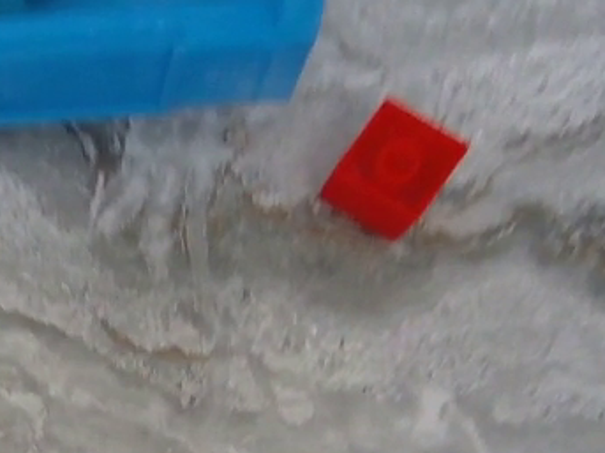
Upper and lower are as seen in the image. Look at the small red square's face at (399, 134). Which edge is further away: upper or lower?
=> upper
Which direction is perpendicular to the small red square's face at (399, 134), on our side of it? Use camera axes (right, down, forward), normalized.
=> [0.09, -0.29, -0.95]
